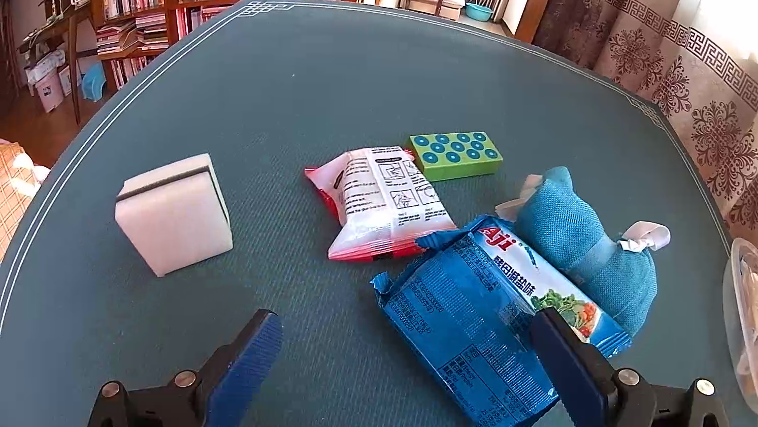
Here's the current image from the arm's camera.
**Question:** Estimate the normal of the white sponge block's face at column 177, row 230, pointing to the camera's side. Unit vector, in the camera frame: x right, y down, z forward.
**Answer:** [0.47, 0.61, -0.64]

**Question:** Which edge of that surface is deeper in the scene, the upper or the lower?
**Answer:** the lower edge

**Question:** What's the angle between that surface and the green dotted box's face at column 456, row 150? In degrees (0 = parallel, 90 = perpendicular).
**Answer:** 76°

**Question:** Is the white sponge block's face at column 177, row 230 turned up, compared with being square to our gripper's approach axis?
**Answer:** no

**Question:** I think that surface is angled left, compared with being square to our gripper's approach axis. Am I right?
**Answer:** no

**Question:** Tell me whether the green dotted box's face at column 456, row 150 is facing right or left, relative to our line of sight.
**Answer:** right

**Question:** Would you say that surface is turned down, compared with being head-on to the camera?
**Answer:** no

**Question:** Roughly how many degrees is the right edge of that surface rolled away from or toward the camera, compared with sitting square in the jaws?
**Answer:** away from the camera by 10°

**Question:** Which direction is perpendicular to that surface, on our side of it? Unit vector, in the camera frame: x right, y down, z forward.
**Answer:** [0.12, -0.57, -0.82]

